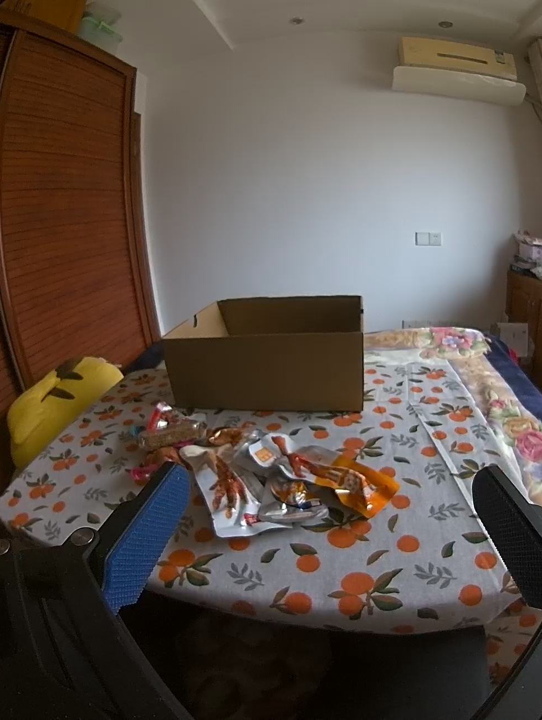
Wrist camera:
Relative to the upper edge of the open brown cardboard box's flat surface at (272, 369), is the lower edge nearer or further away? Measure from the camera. Further away
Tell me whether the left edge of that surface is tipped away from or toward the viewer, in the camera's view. Away from the viewer
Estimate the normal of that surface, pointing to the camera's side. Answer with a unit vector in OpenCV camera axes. [-0.22, 0.43, -0.87]
